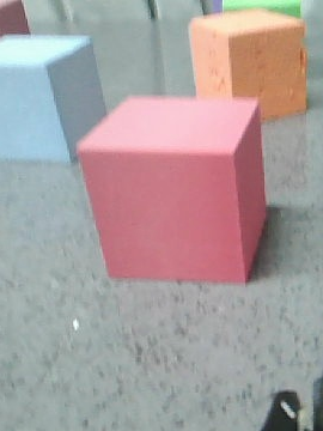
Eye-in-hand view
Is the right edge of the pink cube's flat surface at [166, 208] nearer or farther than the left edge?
Nearer.
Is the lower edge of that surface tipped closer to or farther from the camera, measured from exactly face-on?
Farther.
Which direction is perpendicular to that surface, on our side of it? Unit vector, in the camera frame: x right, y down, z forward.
(-0.30, 0.46, -0.84)
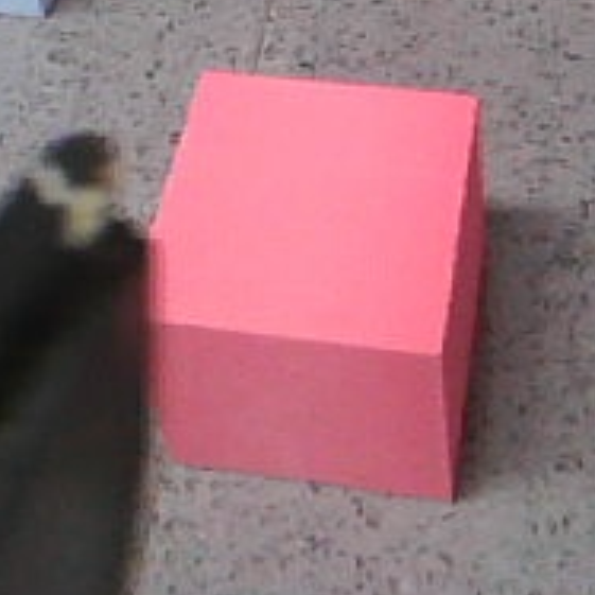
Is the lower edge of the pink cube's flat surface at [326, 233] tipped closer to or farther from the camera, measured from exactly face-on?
Closer.
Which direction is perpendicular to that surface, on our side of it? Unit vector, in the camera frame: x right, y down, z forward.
(-0.09, -0.51, -0.86)
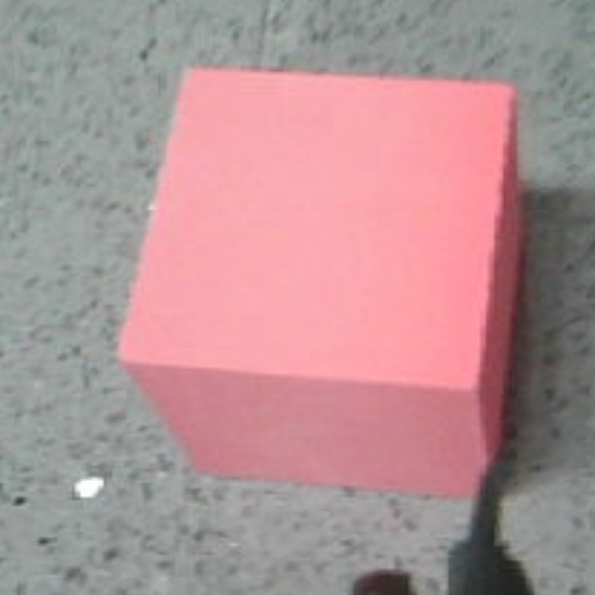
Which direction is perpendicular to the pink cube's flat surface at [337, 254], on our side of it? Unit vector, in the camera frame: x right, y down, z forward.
(-0.16, -0.42, -0.89)
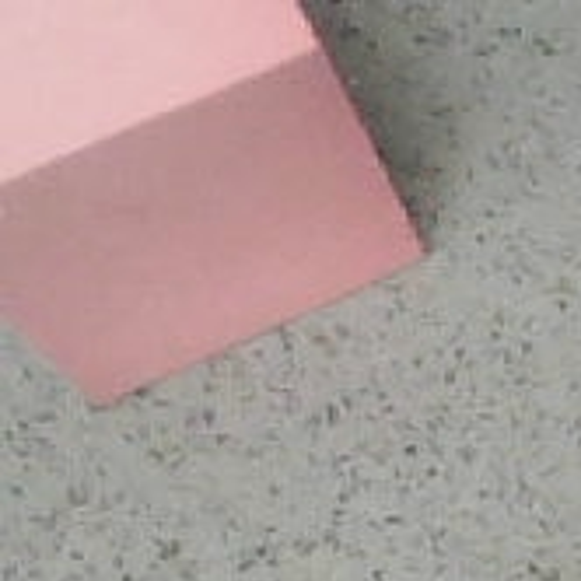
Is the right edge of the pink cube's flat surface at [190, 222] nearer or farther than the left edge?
Farther.
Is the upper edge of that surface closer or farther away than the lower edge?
Closer.
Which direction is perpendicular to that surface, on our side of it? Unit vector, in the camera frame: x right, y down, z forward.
(0.39, 0.75, -0.54)
